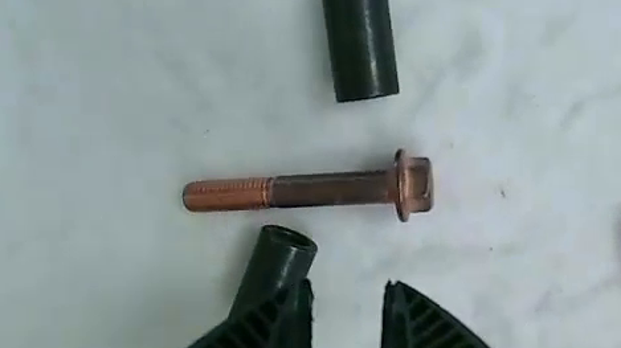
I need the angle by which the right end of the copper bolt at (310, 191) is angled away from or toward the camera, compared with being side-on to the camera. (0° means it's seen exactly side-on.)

toward the camera by 20 deg

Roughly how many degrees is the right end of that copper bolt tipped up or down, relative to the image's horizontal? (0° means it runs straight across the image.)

up by 3 deg

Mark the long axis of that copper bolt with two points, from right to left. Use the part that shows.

(433, 185) and (182, 197)

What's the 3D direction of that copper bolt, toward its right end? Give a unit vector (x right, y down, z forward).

(0.95, -0.06, -0.32)

